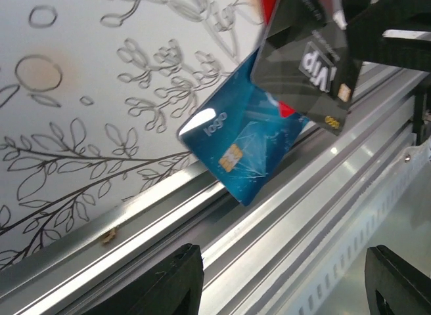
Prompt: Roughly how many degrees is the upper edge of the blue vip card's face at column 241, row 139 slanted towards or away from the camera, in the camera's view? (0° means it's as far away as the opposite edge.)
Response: towards by 15 degrees

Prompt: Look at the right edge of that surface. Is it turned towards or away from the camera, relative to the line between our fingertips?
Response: away

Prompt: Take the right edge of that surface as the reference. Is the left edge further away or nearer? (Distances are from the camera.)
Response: nearer

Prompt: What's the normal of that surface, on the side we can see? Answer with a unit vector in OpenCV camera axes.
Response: [0.57, 0.24, -0.79]

